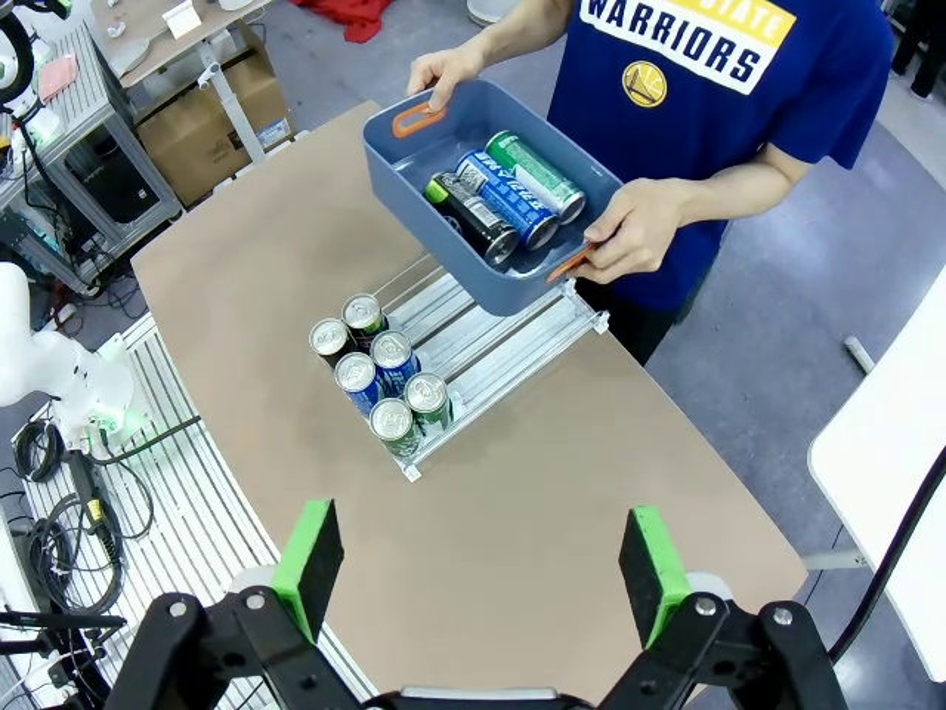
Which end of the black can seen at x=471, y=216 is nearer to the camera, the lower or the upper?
the lower end
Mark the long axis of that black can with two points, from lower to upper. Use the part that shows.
x=509, y=256 and x=433, y=177
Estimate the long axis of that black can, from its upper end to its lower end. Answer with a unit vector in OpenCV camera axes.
x=0.61, y=0.74, z=-0.30
